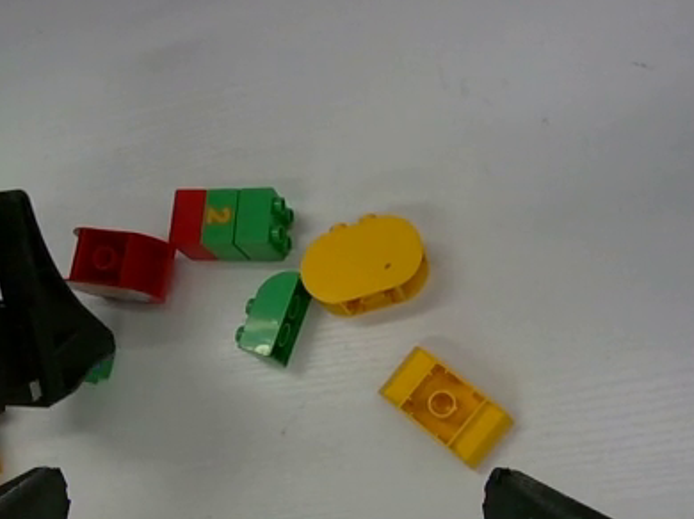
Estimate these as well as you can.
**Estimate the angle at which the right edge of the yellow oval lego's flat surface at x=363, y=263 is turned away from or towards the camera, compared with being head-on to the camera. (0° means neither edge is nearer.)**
11 deg towards the camera

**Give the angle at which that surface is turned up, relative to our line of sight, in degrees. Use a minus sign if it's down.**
18

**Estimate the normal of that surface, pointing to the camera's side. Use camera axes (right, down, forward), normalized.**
x=-0.20, y=-0.31, z=-0.93

